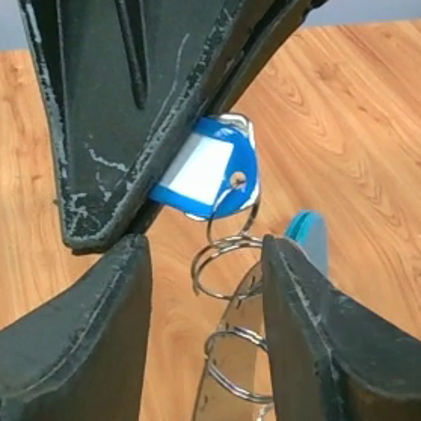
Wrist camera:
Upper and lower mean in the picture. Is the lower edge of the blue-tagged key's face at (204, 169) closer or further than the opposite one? Closer
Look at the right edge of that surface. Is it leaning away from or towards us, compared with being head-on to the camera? Towards
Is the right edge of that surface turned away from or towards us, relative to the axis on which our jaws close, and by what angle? Towards by 15 degrees
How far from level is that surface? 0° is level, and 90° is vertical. 45 degrees
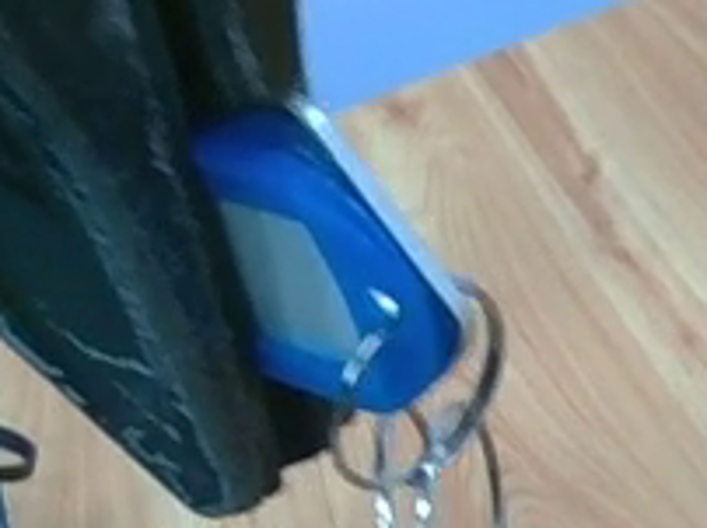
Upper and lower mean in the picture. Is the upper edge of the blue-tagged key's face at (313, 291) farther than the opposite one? No
